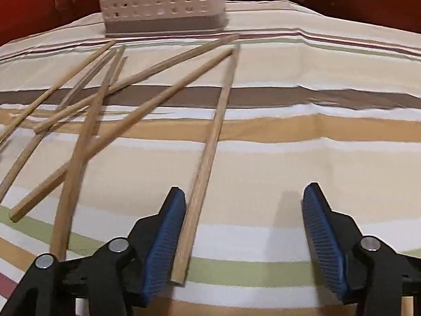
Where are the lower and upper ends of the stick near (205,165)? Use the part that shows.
(176,284) and (238,45)

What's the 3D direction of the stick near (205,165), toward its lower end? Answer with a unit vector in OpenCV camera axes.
(-0.18, 0.71, -0.68)

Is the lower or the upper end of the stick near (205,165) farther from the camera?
Upper

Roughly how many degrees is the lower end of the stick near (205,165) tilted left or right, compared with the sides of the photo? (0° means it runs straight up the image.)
Left by 15 degrees

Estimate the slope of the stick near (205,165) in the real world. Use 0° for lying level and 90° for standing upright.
0 degrees

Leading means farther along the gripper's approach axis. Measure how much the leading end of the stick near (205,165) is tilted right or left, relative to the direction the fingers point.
Right by 6 degrees

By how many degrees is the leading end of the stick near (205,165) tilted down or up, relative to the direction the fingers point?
Up by 24 degrees

